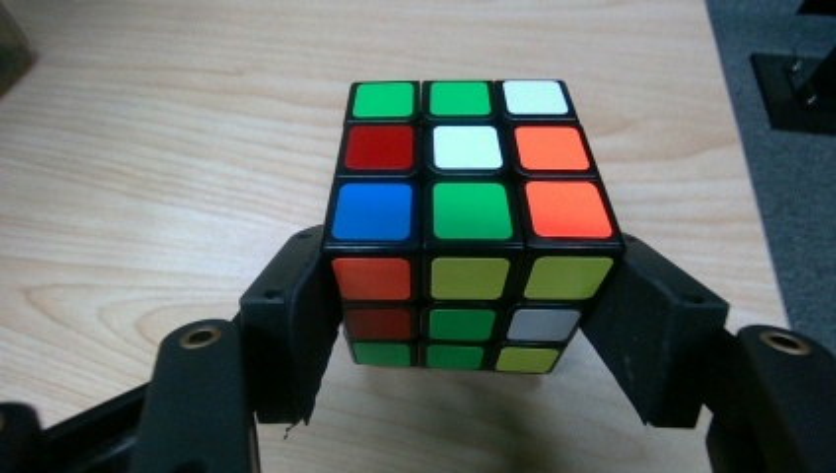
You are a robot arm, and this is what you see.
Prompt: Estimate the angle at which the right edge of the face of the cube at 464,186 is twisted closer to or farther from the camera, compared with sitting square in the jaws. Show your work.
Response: Normal (right, down, forward): x=-0.02, y=-0.55, z=-0.84
Line between the fingertips: x=1.00, y=0.01, z=0.01
Result: 2 degrees closer

